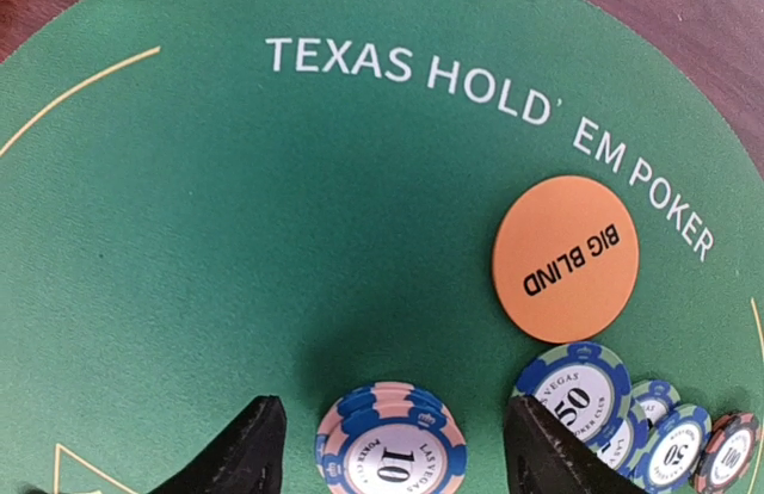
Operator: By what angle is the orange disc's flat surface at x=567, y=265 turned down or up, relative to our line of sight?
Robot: 5° down
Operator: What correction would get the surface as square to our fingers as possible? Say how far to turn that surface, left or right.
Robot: turn it 5° left
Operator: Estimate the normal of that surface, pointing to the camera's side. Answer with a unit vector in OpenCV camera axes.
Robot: (0.04, 0.04, -1.00)
